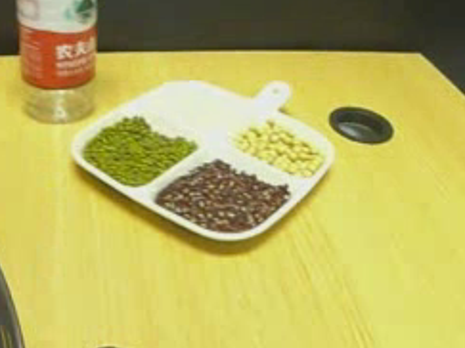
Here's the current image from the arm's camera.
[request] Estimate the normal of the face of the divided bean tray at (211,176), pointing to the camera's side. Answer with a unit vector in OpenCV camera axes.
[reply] [0.13, -0.75, -0.64]
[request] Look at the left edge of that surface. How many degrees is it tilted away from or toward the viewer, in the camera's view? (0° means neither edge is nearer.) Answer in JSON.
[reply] {"direction": "toward", "degrees": 9}
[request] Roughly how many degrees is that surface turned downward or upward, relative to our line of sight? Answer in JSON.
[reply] {"direction": "up", "degrees": 49}
